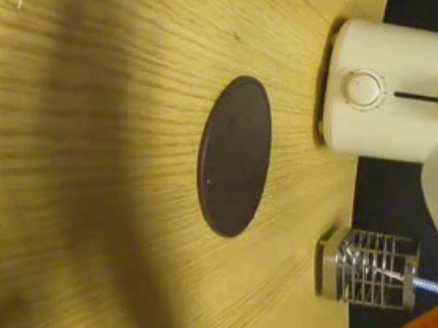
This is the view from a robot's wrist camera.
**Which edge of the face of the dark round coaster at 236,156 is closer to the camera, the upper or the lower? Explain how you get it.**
Normal (right, down, forward): [0.86, 0.19, -0.47]
Result: Upper

